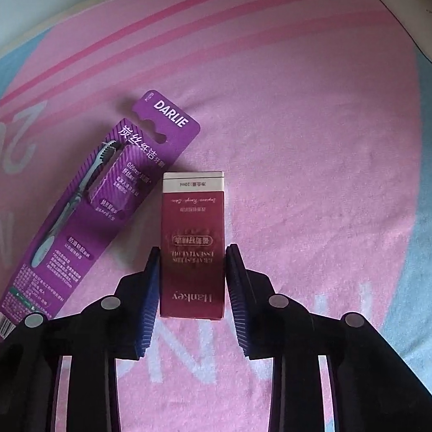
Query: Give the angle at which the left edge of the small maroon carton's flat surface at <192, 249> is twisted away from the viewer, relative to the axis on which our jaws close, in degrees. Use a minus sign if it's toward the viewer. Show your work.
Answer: Normal (right, down, forward): (-0.04, -0.12, -0.99)
Line between the fingertips: (1.00, 0.00, 0.09)
Result: 7
